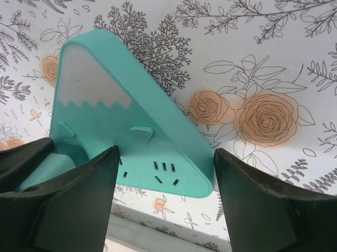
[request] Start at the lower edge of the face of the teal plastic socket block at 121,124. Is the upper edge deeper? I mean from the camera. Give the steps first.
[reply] Normal (right, down, forward): [-0.28, 0.54, -0.80]
Result: No.
